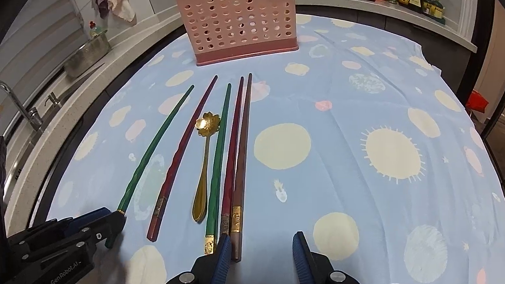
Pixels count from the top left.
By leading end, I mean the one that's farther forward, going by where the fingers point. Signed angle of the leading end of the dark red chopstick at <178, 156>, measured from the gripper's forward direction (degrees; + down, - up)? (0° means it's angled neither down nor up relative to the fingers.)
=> -46
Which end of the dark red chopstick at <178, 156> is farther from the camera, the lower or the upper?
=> upper
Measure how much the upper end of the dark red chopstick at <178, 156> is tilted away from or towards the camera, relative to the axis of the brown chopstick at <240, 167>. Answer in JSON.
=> {"direction": "towards", "degrees": 3}
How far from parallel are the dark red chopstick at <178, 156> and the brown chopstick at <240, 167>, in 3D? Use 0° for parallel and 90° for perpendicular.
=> 5 deg
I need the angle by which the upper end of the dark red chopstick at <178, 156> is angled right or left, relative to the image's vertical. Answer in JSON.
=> {"direction": "right", "degrees": 22}
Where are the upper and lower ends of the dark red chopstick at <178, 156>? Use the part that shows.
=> <217, 75> and <150, 241>
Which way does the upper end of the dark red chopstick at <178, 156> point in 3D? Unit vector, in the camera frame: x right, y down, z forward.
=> [0.12, -0.73, 0.67]
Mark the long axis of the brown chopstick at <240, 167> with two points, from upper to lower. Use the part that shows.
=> <250, 73> and <234, 261>
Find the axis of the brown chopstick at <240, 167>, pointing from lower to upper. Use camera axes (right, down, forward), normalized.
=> [0.04, -0.72, 0.69]
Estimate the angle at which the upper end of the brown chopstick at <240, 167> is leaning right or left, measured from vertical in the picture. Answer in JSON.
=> {"direction": "right", "degrees": 5}
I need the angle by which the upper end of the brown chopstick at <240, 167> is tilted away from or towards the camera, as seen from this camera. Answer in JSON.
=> {"direction": "away", "degrees": 47}
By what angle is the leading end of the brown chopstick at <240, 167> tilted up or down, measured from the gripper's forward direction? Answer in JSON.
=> {"direction": "up", "degrees": 45}
